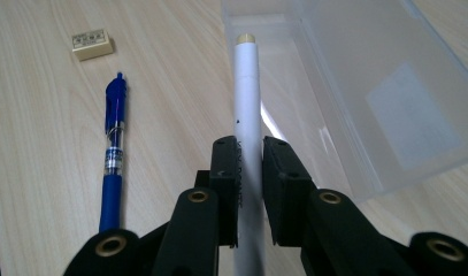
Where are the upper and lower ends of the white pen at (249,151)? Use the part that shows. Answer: (245,34) and (253,275)
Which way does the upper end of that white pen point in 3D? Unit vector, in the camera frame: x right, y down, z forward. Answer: [-0.01, -0.93, 0.36]
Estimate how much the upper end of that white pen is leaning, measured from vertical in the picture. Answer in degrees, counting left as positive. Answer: 2
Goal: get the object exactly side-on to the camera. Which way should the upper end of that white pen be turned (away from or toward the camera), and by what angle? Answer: turn it toward the camera by 22 degrees
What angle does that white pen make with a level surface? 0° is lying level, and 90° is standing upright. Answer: 8 degrees
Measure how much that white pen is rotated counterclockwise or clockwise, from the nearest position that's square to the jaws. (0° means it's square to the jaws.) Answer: 0 degrees
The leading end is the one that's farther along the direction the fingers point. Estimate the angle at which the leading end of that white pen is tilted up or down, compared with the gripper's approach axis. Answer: up by 52 degrees
